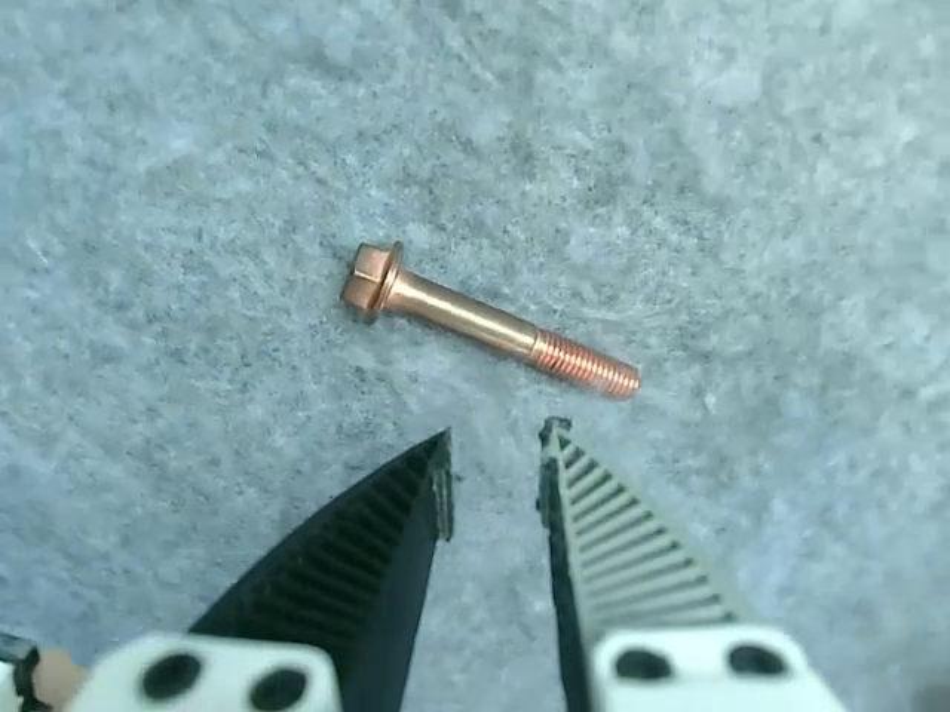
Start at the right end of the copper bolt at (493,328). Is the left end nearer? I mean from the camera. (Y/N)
Y
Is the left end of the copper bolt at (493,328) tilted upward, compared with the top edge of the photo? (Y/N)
Y
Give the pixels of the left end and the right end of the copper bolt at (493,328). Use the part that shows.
(350,267) and (637,389)
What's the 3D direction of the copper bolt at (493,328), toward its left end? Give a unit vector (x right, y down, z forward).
(-0.89, -0.37, -0.27)
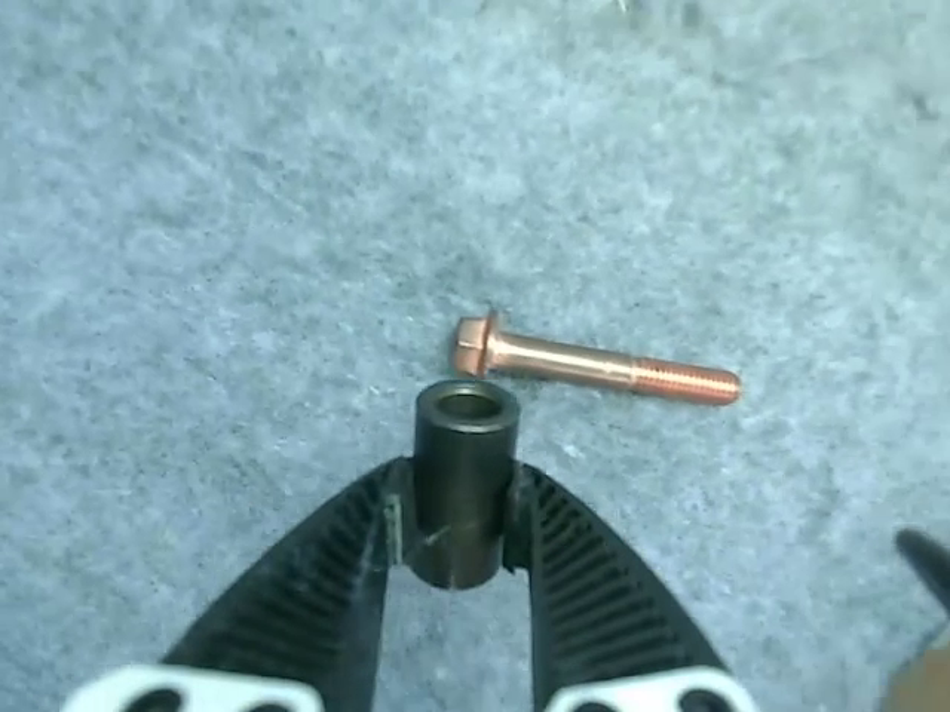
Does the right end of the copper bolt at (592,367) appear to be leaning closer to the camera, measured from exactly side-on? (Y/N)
N
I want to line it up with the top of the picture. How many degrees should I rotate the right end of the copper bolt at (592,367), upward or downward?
turn it 10 degrees up
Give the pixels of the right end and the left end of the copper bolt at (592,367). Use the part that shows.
(740,393) and (455,343)
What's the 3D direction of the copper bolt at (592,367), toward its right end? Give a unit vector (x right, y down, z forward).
(0.98, 0.17, 0.09)
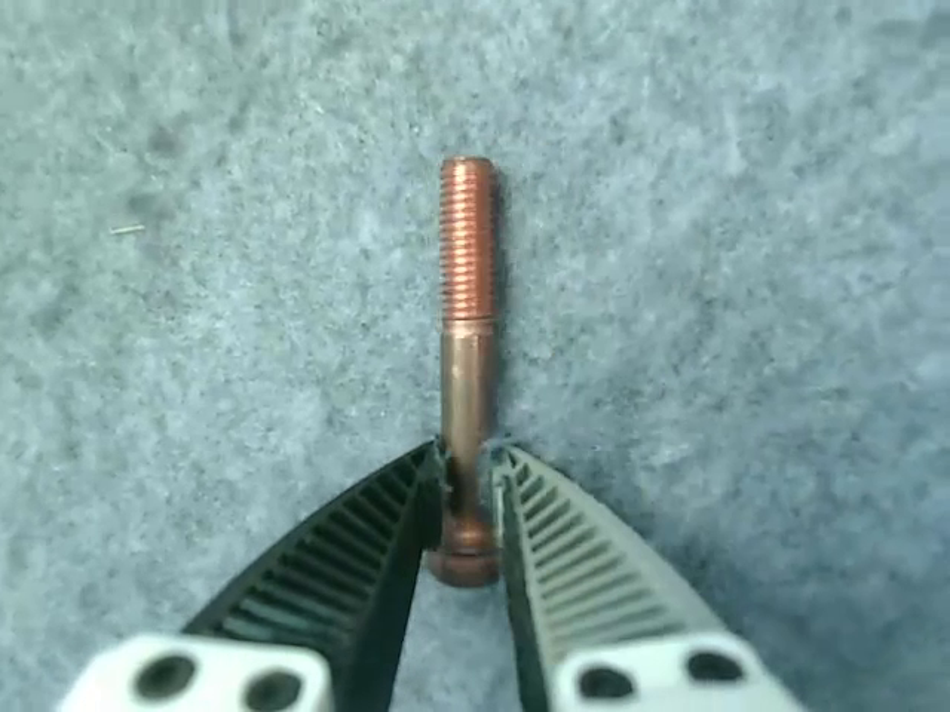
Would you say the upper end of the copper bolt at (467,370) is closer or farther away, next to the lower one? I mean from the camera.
closer
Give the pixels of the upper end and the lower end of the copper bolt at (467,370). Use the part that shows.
(469,158) and (464,586)
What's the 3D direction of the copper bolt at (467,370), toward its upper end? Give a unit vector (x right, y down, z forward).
(0.01, -0.99, -0.11)
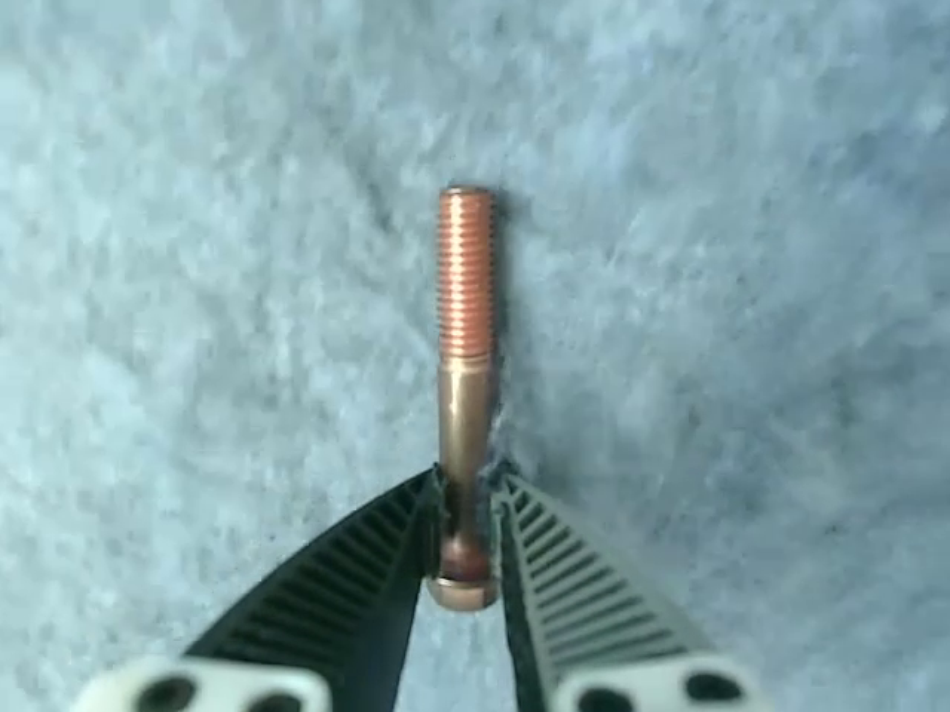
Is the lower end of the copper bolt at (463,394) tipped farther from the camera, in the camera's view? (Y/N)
Y
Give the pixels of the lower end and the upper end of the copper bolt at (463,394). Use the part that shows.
(462,610) and (465,187)
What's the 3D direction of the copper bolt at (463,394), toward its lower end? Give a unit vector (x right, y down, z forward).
(-0.01, 0.97, 0.23)
